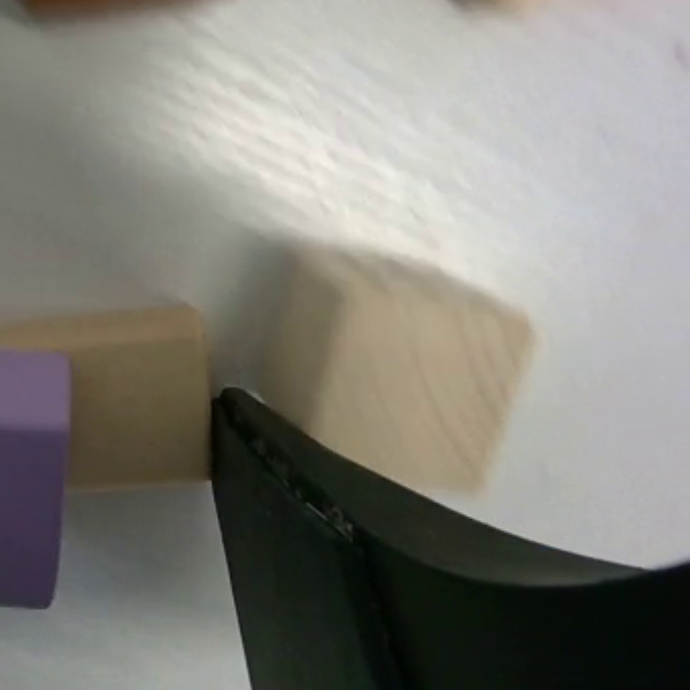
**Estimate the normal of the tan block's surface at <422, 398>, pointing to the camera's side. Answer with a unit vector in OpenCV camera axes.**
x=0.30, y=0.27, z=-0.92

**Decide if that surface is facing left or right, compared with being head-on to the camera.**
right

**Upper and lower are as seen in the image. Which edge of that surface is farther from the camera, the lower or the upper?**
lower

